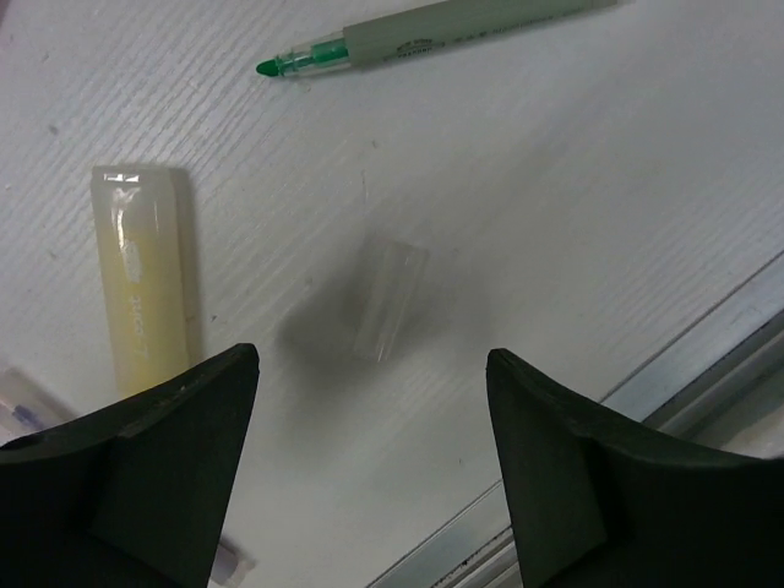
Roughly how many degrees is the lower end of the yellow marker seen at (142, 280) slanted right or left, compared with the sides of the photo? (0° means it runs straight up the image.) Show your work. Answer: Ends: lower (155, 391); upper (130, 166)
Result: 6° right
